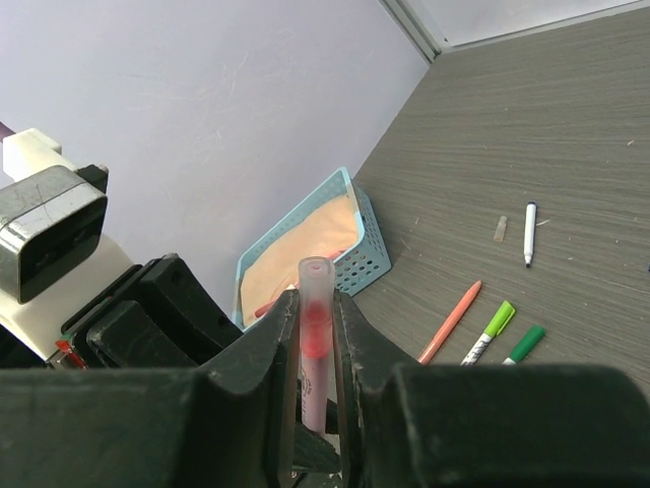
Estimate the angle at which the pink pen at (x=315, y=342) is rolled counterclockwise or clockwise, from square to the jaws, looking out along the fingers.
Clockwise by 2 degrees
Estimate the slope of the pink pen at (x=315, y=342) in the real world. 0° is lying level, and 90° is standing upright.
42 degrees
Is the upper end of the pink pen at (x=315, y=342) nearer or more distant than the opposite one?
Nearer
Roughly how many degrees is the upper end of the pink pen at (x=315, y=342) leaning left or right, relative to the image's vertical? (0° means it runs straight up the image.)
Right by 1 degree
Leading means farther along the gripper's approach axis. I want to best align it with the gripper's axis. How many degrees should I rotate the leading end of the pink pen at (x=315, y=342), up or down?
Turn it down by 68 degrees
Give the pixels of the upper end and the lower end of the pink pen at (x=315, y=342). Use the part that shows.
(x=317, y=257) and (x=312, y=434)
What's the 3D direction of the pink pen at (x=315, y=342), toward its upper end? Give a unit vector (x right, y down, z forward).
[0.03, -0.89, -0.46]
